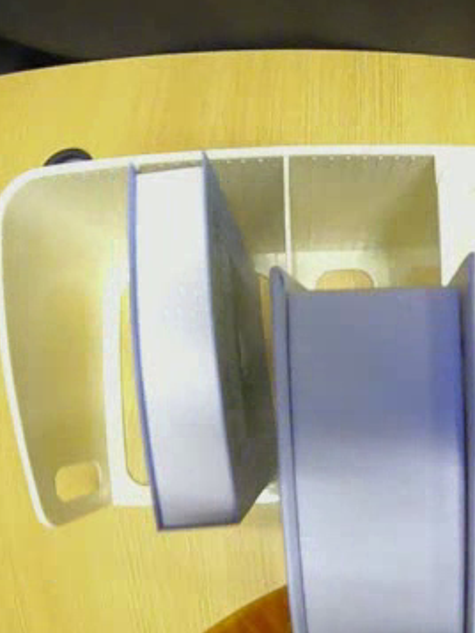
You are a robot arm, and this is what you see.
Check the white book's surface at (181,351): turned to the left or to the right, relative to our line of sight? to the left
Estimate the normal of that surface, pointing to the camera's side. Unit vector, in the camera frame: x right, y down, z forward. [-0.12, -0.17, -0.98]
